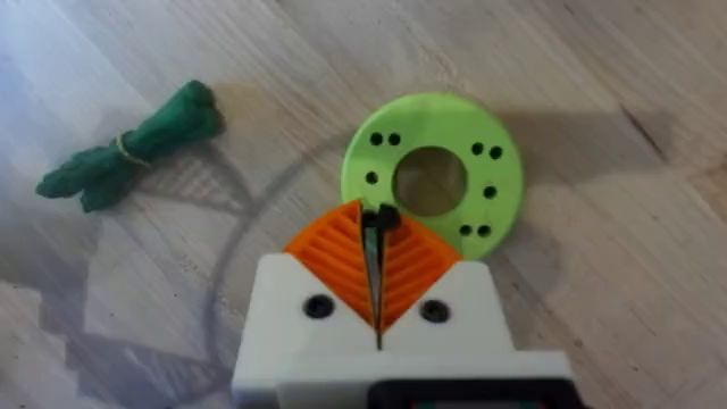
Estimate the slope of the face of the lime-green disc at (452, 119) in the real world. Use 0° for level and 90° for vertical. 5°
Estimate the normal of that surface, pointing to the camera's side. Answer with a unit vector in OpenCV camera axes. (-0.12, 0.24, -0.96)
